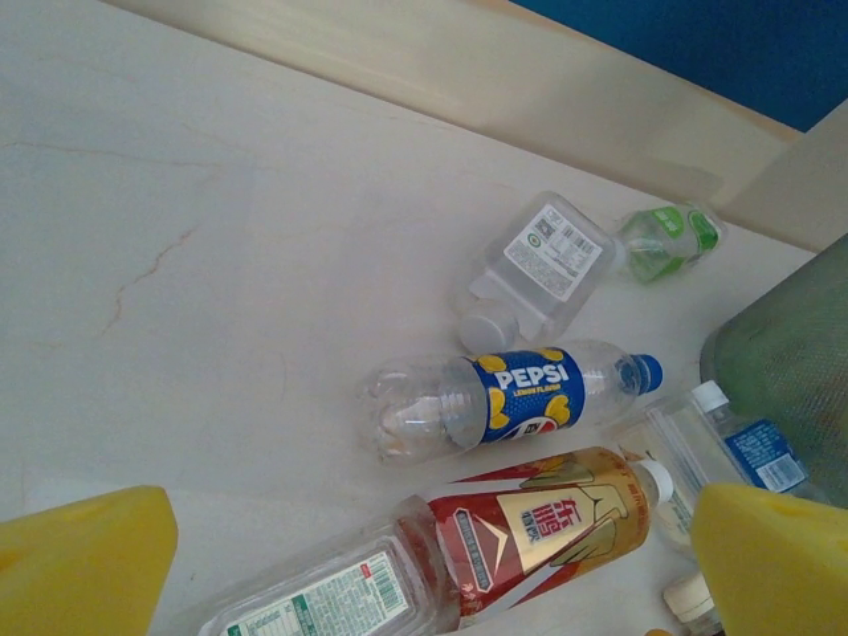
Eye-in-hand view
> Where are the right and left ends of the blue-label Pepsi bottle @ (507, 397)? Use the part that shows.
(661, 368) and (361, 423)
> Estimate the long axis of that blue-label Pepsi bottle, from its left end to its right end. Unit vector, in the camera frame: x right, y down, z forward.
(0.89, -0.08, 0.44)
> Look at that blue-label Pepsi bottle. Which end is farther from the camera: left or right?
The right end.
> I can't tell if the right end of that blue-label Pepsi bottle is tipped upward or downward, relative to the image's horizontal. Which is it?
Upward.
